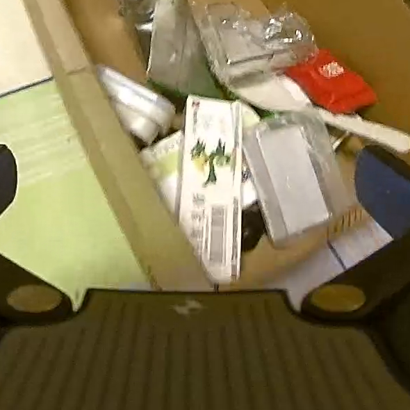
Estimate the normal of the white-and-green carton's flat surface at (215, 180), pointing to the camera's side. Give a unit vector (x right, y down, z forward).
x=0.21, y=-0.28, z=-0.94
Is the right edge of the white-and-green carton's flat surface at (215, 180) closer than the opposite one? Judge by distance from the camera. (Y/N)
N
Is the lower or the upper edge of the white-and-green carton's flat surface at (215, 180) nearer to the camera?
The lower edge.
